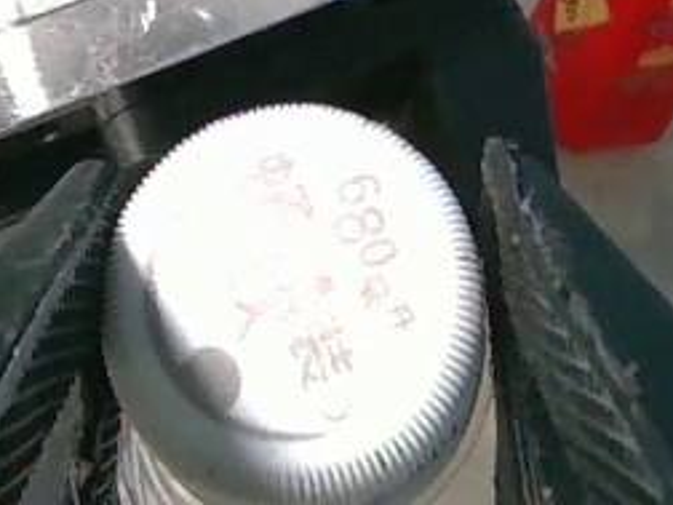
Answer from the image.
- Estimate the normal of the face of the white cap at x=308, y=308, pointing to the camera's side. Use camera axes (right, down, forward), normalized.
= (-0.02, -0.16, -0.99)
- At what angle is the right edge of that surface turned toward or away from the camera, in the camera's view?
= Toward by 3°.
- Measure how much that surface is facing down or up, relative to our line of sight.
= Up by 7°.
